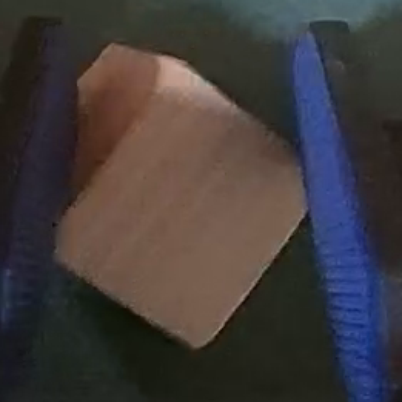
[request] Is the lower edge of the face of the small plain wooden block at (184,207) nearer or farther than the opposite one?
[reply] Farther
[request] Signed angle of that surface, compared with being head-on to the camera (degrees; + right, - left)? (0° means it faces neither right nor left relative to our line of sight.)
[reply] 14
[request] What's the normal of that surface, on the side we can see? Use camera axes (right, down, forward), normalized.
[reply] x=0.26, y=0.17, z=-0.95
